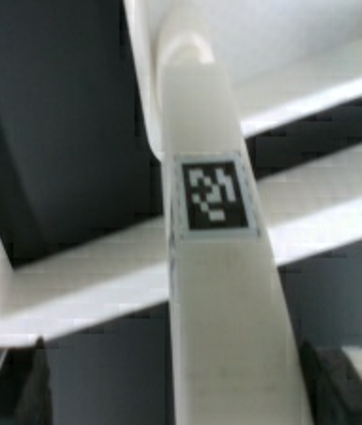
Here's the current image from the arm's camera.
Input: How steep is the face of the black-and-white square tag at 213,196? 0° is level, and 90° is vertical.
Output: 82°
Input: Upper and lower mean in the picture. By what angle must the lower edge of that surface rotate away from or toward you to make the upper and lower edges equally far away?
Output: turn it away from me by 47°
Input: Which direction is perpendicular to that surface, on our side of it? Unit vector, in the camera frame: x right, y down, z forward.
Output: [0.06, -0.71, -0.70]
